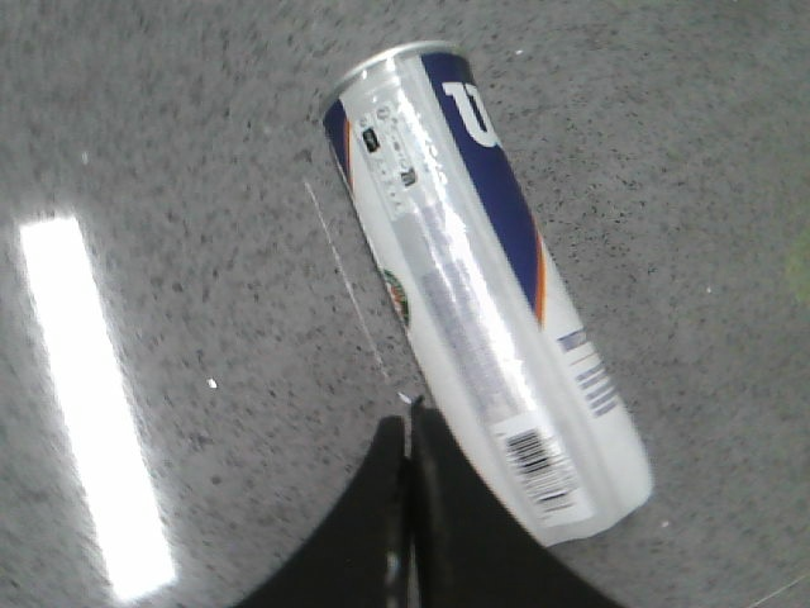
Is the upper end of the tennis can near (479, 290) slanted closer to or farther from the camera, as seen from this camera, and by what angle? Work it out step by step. Ends: upper (368, 59); lower (597, 532)
Axis, lower to upper (right, down, forward): [-0.42, -0.90, 0.07]
Result: farther by 3 deg
